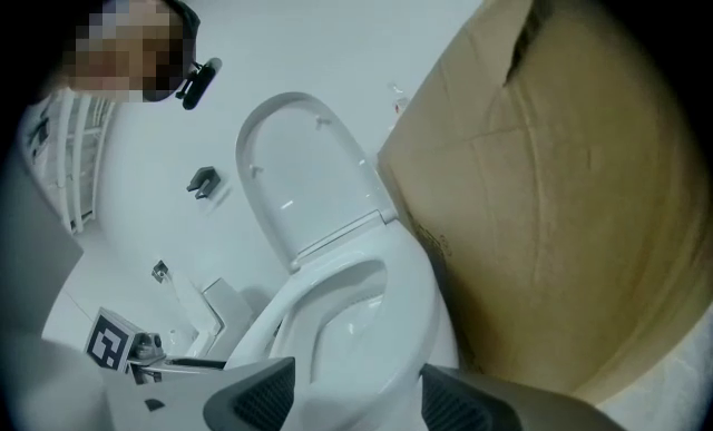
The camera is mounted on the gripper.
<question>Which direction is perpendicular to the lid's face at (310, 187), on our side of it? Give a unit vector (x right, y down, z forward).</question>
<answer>x=-0.08, y=0.04, z=-1.00</answer>
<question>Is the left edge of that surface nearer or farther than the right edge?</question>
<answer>farther</answer>
